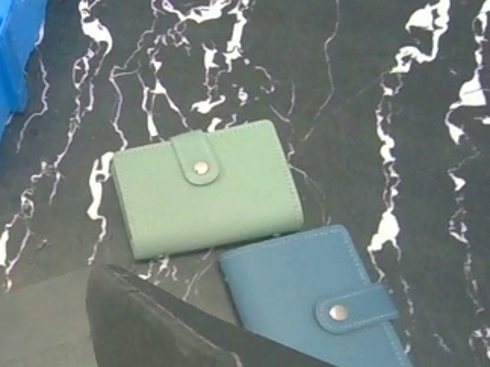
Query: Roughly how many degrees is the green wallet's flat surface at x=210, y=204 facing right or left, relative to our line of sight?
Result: 6 degrees right.
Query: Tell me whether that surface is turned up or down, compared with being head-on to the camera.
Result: Up.
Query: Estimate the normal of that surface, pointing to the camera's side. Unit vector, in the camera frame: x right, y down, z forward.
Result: x=0.14, y=-0.32, z=-0.94
